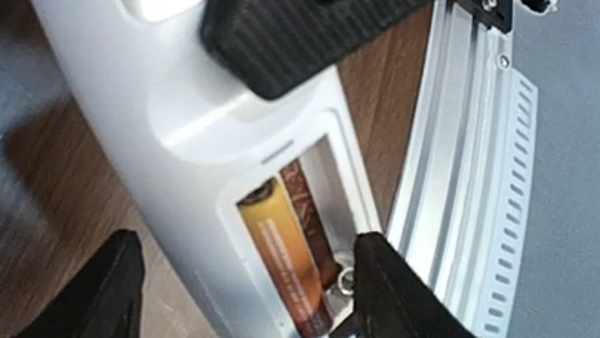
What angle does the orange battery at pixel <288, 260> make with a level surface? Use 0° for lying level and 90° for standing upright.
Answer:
26°
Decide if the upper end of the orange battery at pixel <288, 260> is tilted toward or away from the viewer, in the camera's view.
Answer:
toward the viewer
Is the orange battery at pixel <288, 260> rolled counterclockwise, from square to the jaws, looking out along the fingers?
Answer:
yes
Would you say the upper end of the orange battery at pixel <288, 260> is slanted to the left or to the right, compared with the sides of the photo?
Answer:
to the left
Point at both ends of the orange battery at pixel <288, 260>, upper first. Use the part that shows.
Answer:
<257, 184> and <321, 336>
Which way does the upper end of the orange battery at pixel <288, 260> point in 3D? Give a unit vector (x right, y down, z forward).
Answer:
(-0.27, -0.77, -0.57)
